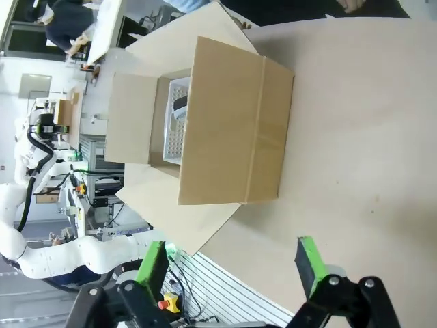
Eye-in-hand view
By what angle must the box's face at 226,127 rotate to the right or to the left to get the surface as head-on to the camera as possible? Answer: turn it 38 degrees left
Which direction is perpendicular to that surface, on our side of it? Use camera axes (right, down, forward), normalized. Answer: [0.59, 0.19, -0.79]
